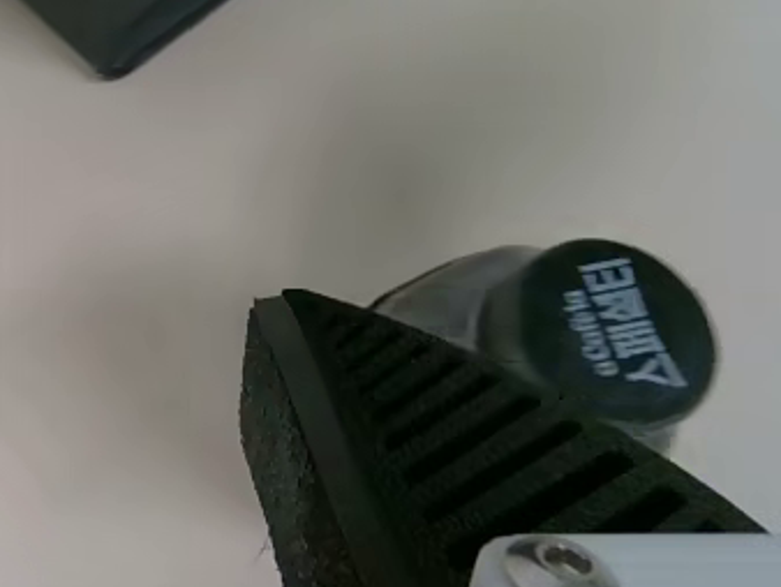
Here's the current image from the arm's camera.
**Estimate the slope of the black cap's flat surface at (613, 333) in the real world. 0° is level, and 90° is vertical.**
5°

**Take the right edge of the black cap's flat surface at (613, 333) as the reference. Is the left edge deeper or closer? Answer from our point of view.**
Closer

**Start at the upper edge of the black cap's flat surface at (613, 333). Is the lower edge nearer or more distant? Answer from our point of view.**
Nearer

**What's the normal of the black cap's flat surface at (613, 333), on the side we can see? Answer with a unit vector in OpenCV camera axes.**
(0.23, -0.32, -0.92)

